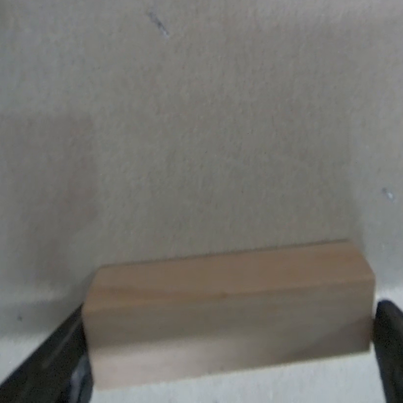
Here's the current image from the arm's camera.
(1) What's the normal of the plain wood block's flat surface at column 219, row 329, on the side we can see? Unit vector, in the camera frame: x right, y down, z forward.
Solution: [-0.02, 0.46, -0.89]
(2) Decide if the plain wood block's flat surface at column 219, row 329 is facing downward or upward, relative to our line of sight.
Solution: Down
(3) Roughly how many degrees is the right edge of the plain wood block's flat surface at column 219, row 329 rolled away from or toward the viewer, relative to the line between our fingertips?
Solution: 4° away
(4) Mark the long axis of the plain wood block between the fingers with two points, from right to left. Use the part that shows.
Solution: column 378, row 295 and column 79, row 336
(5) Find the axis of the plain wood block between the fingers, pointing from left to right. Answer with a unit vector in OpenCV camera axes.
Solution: [1.00, -0.08, -0.05]
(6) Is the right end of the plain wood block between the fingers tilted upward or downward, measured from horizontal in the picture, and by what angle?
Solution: 8° up
